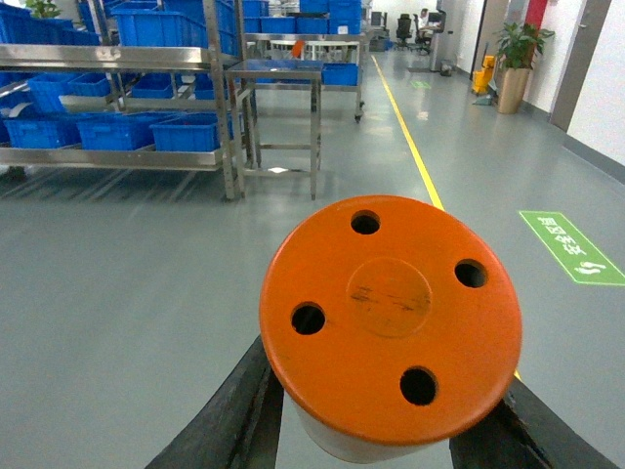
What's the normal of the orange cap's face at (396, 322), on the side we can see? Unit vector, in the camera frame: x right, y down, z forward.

(-0.02, -0.23, -0.97)

